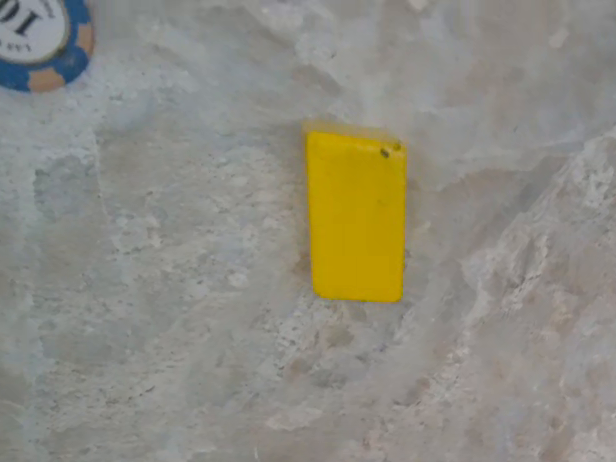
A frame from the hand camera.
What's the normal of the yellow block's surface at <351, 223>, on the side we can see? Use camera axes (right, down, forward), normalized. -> [0.04, 0.16, -0.99]
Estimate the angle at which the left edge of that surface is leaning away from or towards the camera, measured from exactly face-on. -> 5° towards the camera
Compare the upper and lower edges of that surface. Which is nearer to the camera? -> the upper edge
